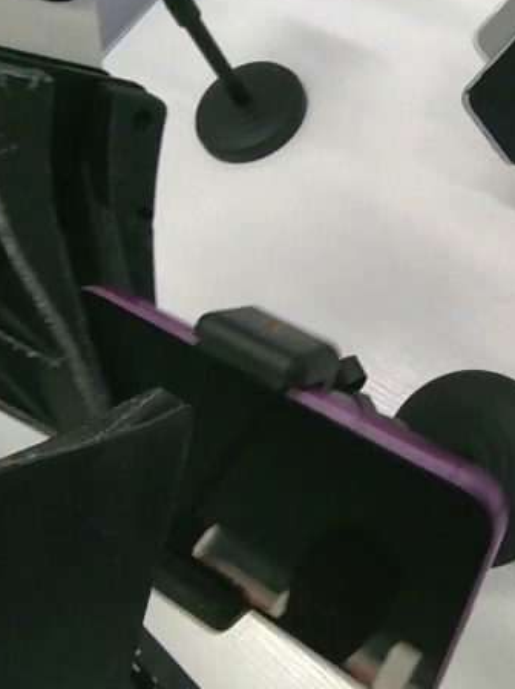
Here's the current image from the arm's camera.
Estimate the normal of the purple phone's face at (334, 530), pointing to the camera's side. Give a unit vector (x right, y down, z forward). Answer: [-0.55, 0.14, -0.82]
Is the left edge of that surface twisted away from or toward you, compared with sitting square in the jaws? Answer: away
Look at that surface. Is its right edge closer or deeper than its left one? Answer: closer
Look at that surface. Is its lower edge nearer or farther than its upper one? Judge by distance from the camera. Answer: farther
